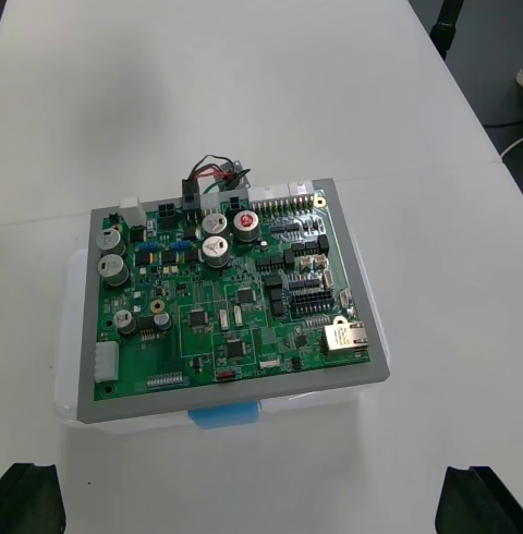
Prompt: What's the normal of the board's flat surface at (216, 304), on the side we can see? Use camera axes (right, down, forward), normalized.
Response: [-0.04, -0.50, -0.87]

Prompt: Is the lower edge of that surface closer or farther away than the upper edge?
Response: closer

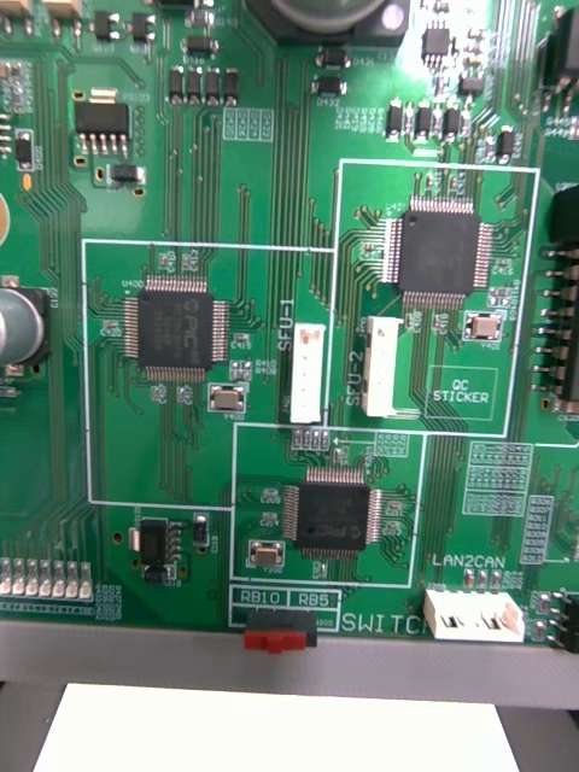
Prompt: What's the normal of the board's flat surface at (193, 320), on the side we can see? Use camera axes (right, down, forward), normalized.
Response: [-0.01, 0.17, -0.99]

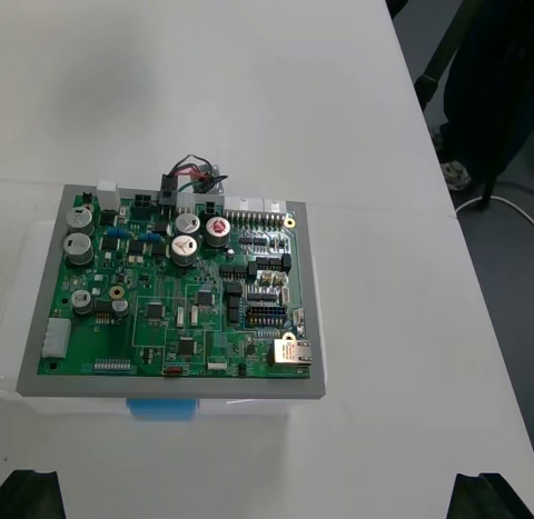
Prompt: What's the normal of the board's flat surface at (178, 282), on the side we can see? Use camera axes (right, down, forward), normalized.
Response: [0.16, -0.51, -0.84]

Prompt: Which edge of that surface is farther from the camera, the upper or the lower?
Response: upper

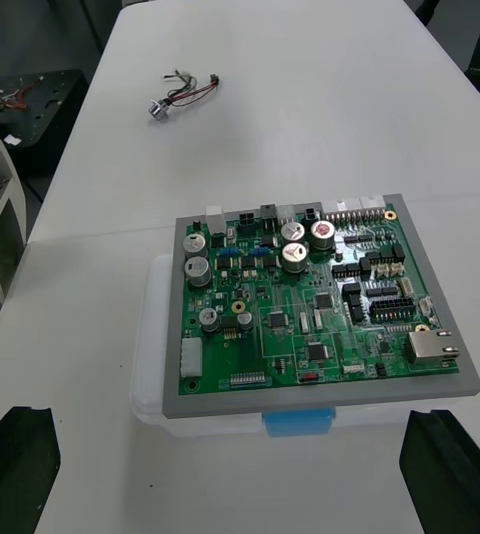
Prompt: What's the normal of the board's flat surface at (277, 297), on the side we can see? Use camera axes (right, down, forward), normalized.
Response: [-0.13, -0.55, -0.83]

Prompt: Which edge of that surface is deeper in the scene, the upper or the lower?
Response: upper

